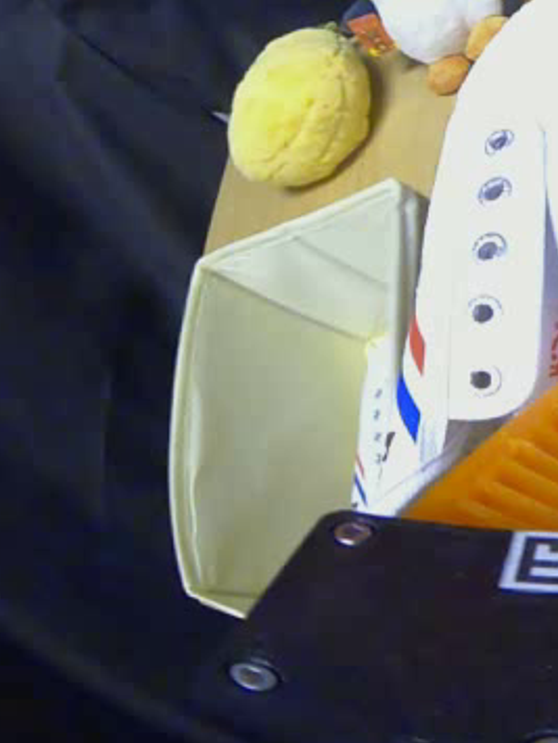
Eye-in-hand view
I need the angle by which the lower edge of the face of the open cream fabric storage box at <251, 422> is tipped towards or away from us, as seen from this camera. towards us by 3°
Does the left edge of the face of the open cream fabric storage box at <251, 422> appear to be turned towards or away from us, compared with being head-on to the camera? towards us
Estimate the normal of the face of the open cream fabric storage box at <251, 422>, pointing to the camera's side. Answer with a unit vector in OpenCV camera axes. x=0.60, y=-0.11, z=-0.79
